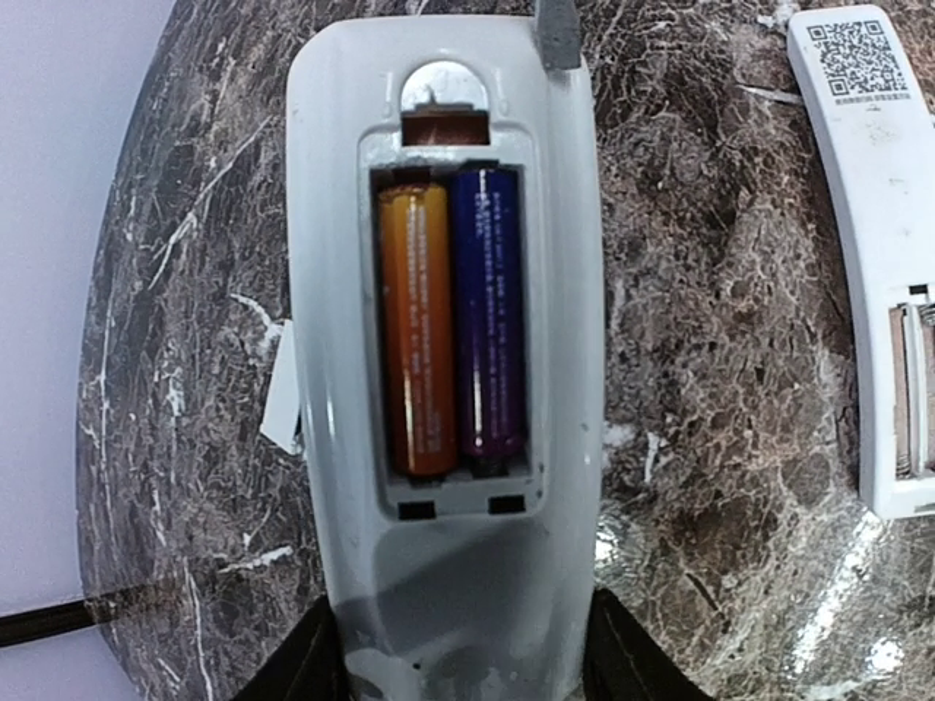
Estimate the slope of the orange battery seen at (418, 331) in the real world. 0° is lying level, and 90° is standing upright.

9°

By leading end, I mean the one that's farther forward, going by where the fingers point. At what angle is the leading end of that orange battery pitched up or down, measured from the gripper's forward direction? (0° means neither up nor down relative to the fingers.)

74° up

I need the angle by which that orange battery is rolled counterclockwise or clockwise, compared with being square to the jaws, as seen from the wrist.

1° counterclockwise

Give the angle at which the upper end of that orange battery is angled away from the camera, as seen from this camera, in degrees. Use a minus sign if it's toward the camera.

-6

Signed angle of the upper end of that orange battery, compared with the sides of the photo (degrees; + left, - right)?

2

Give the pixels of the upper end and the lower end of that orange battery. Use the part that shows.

(413, 184) and (424, 477)

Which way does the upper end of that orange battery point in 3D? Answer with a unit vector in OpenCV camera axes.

x=-0.03, y=-0.99, z=-0.14

